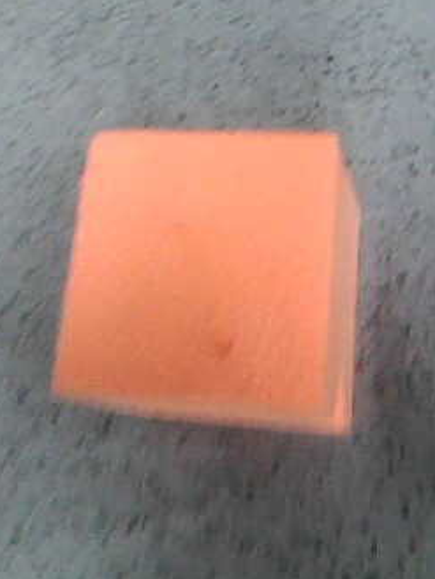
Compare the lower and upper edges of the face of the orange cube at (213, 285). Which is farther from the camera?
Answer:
the upper edge
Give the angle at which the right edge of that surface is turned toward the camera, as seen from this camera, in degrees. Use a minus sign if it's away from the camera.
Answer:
15
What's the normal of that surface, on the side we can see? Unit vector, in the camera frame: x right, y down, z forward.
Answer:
(-0.24, -0.21, -0.95)
